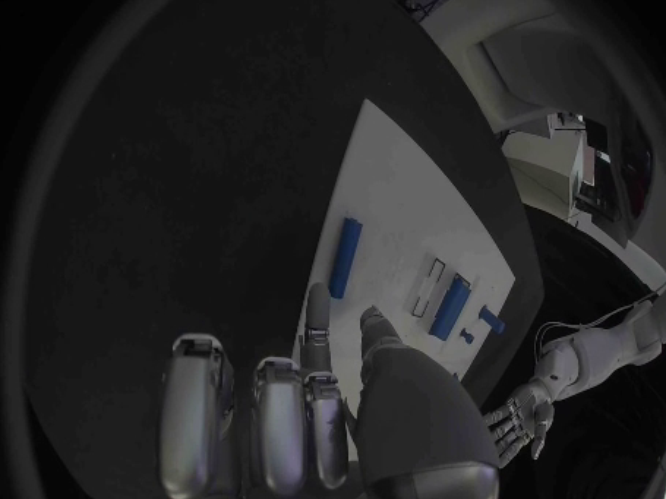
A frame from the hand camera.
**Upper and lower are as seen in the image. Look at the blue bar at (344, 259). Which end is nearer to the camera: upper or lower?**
The upper end

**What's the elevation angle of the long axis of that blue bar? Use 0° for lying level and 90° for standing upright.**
0°

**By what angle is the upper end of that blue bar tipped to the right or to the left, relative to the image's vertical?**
15° to the right

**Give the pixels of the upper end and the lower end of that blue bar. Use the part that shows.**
(355, 219) and (334, 297)

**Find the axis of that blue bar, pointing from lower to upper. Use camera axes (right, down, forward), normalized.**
[0.29, -0.95, -0.15]

